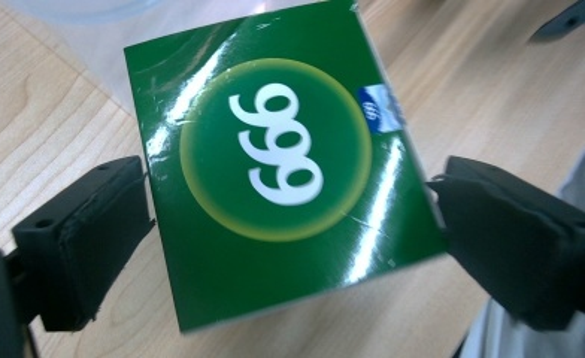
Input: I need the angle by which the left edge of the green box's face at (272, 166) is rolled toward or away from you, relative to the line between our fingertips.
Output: 0°
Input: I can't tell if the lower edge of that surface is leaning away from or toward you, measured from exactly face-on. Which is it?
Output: toward
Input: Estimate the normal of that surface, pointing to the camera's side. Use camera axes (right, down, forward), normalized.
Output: (0.06, -0.22, -0.97)
